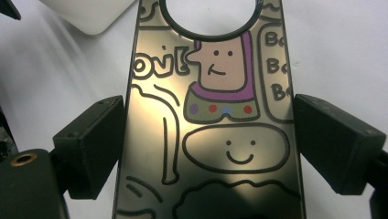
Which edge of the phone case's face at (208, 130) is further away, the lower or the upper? Upper
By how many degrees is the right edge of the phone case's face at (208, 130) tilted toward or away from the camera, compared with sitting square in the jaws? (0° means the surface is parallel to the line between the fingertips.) 3° toward
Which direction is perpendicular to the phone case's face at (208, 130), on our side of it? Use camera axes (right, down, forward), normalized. [-0.05, -0.26, -0.96]
